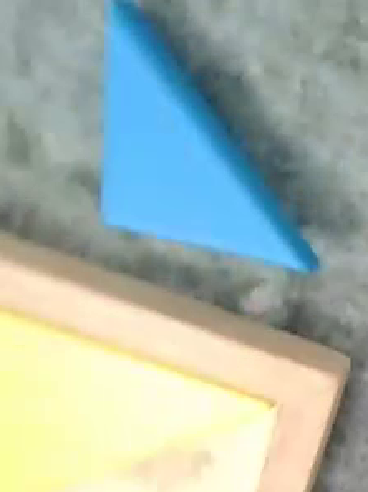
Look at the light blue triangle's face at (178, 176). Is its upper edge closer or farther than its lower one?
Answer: closer
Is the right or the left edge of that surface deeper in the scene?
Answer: the left edge
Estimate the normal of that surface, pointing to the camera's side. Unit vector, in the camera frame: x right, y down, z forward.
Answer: [-0.39, 0.25, -0.89]
